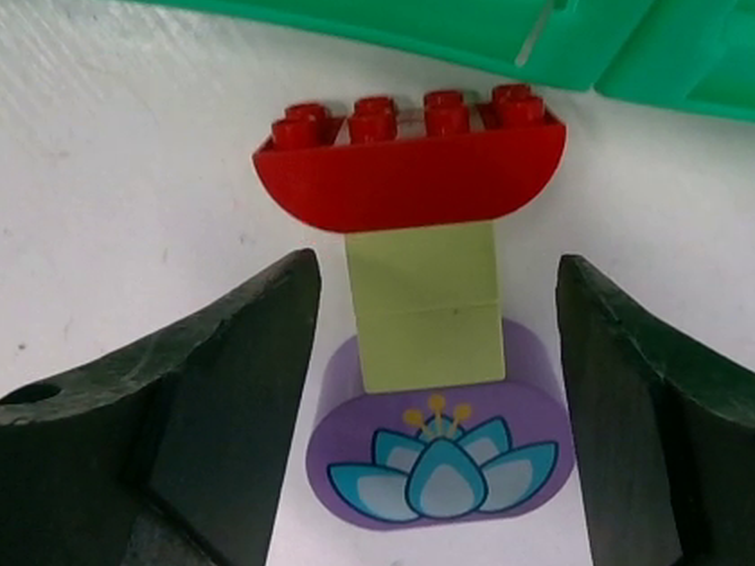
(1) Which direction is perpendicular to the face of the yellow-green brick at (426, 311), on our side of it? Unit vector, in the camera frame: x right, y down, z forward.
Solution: x=-0.05, y=0.38, z=-0.92
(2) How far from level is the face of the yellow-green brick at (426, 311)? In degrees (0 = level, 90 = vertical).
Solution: 4°
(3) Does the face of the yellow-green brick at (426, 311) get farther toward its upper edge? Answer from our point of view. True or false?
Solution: false
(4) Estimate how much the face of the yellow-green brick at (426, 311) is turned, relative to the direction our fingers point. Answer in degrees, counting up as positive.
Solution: 36
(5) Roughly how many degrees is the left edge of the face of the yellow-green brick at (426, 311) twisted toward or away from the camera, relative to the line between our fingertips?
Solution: toward by 4°
